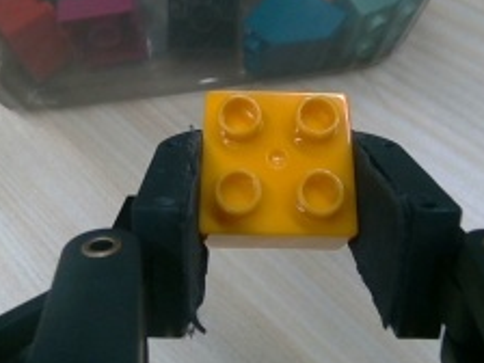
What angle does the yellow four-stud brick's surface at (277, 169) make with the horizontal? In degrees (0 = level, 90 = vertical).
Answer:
4 deg.
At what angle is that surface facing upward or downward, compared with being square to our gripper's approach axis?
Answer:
Up by 40 deg.
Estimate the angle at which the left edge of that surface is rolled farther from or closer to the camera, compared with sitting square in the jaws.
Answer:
Farther by 2 deg.
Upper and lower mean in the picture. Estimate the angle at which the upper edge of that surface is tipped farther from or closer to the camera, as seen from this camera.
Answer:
Farther by 19 deg.
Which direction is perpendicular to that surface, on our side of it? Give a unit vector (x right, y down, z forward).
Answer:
(-0.01, -0.30, -0.96)
